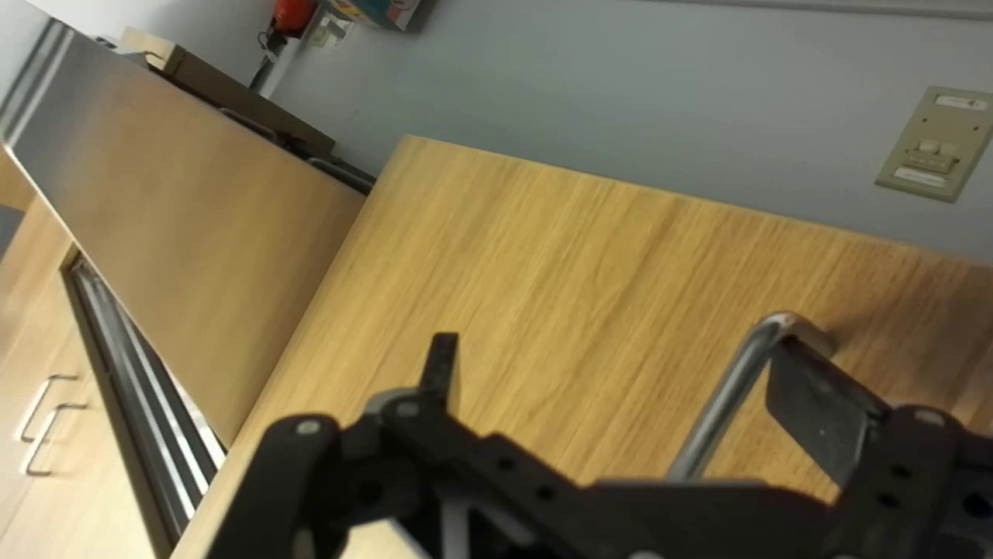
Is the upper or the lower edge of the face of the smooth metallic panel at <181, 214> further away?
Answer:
lower
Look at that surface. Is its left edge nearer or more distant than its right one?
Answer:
nearer
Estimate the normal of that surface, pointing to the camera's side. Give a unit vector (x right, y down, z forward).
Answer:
x=0.62, y=0.32, z=-0.72
